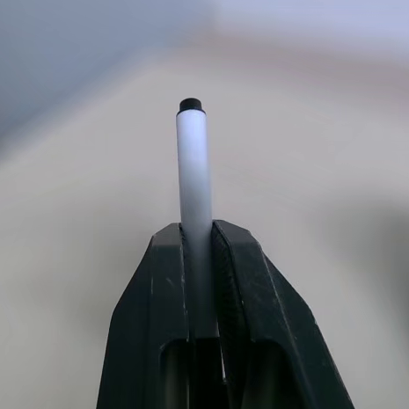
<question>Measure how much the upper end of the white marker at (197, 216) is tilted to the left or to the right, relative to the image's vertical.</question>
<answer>5 deg left</answer>
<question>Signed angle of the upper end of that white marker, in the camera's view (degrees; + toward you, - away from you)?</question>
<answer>-21</answer>
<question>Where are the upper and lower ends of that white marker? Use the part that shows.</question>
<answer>(186, 98) and (207, 336)</answer>
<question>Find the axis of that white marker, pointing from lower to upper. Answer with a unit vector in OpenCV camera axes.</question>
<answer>(-0.09, -0.93, 0.35)</answer>
